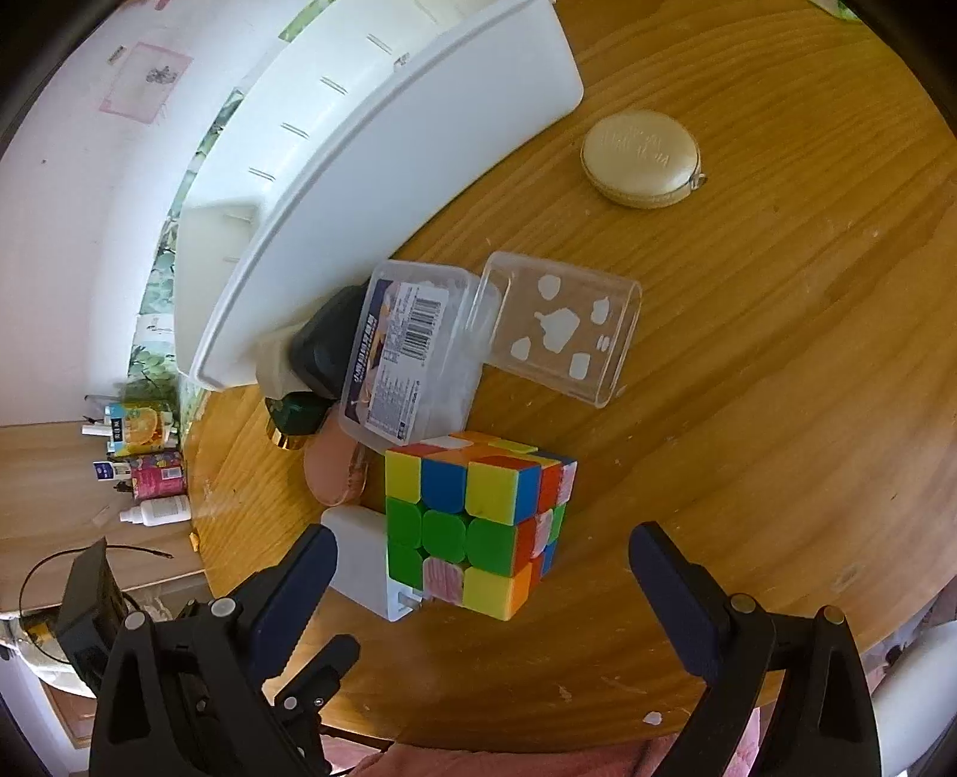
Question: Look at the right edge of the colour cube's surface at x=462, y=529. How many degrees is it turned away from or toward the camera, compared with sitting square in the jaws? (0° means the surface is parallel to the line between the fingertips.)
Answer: 29 deg toward

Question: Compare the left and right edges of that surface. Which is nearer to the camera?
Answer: right

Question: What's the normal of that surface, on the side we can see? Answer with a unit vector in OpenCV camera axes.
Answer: x=-0.49, y=-0.03, z=-0.87

